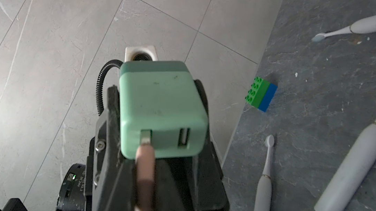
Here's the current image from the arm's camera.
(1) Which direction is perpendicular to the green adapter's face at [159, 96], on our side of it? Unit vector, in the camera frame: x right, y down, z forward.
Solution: (0.21, -0.60, -0.77)
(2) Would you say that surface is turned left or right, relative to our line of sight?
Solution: Right.
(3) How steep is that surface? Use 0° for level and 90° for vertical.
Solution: 73 degrees.
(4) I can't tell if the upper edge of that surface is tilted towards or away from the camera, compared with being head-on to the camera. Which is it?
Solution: Away from the camera.
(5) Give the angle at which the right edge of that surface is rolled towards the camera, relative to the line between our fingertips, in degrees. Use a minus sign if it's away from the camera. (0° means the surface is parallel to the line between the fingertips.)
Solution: -5
